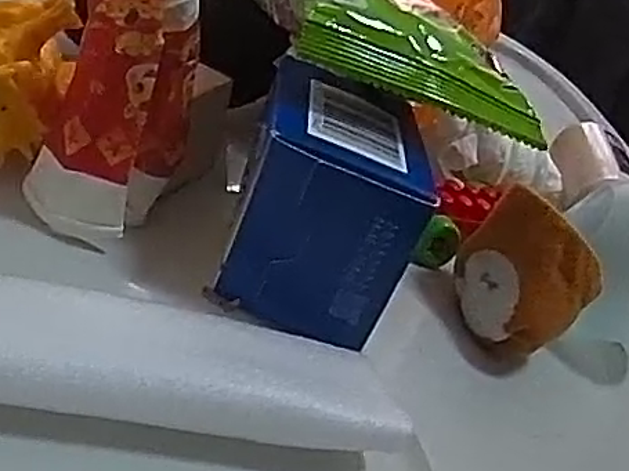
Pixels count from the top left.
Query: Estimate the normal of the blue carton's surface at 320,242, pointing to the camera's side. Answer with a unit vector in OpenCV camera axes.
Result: x=-0.04, y=0.47, z=-0.88
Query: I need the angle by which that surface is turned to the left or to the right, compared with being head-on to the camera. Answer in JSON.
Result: {"direction": "left", "degrees": 3}
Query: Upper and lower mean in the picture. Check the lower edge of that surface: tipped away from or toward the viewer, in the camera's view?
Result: Away
